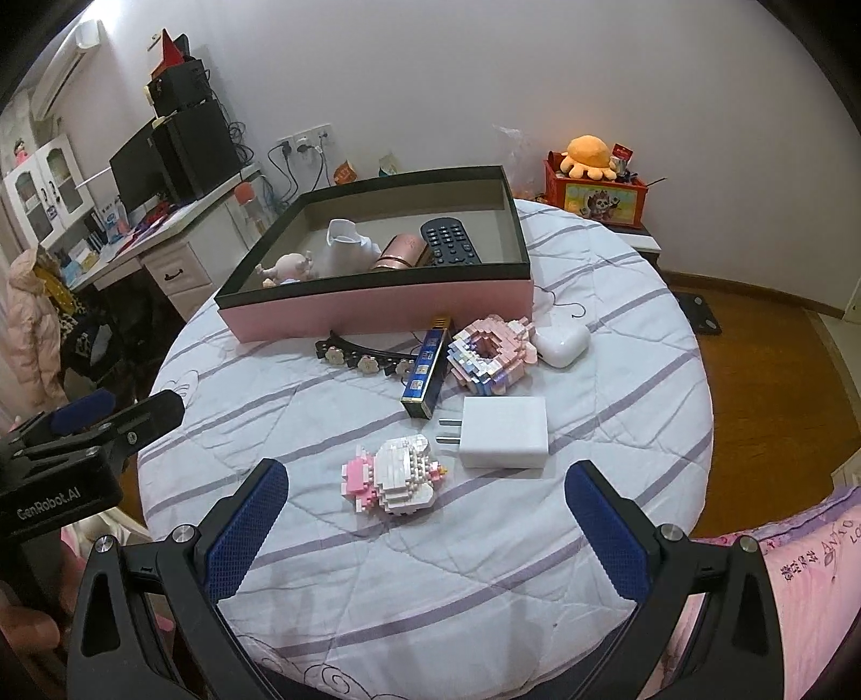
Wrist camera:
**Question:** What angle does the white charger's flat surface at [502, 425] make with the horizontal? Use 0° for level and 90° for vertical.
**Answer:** 1 deg

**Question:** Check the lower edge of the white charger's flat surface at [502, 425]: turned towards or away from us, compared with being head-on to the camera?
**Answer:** towards

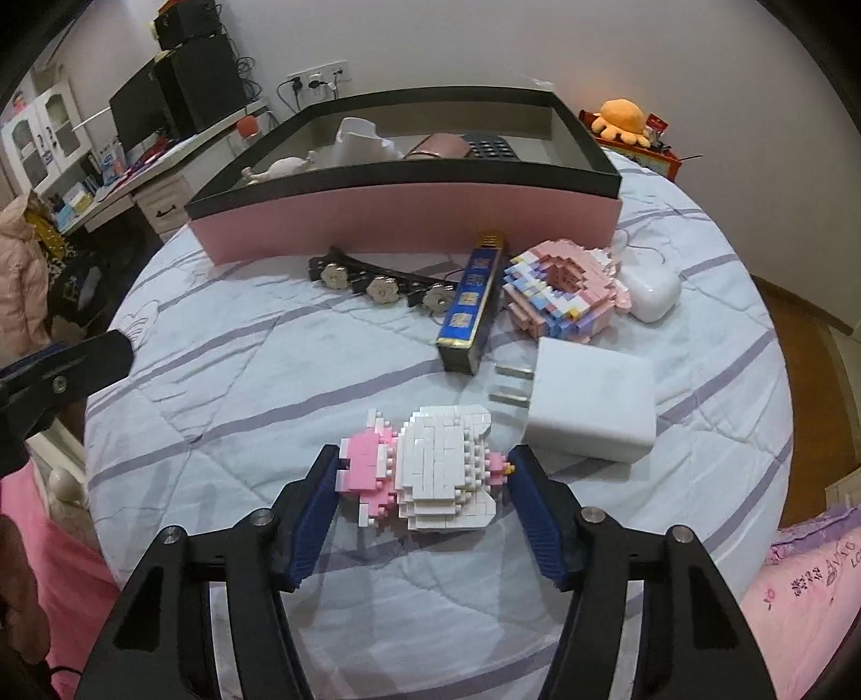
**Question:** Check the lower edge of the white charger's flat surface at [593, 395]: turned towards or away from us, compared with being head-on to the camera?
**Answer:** towards

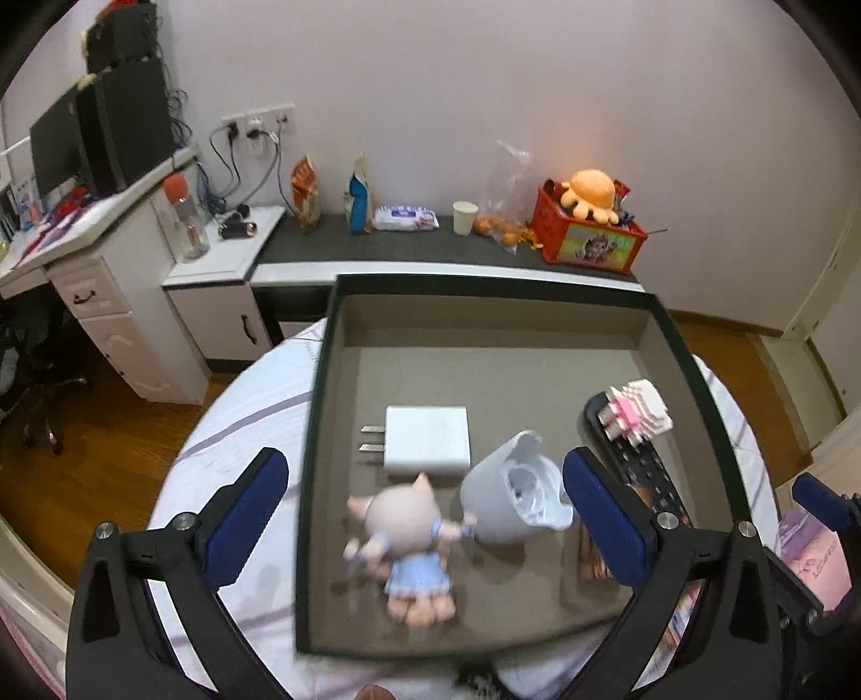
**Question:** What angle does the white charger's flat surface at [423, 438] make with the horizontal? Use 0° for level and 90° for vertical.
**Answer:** 1 deg

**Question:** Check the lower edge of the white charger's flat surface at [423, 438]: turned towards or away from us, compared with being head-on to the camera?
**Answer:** towards

